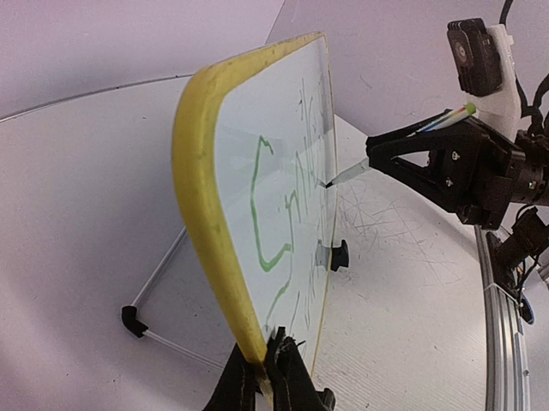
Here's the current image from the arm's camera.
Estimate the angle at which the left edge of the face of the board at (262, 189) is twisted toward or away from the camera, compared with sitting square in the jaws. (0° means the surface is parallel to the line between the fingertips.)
toward the camera by 73 deg

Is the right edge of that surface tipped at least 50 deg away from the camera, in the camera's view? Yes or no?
yes

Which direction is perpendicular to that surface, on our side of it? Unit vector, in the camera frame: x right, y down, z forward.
(0.96, 0.01, -0.27)

